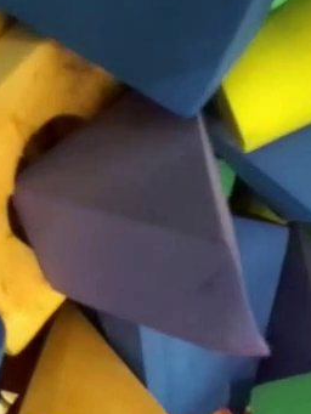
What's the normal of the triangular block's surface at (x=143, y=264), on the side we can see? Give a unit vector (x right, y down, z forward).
[-0.63, 0.49, -0.61]
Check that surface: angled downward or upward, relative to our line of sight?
down
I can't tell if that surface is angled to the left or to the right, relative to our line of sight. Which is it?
left
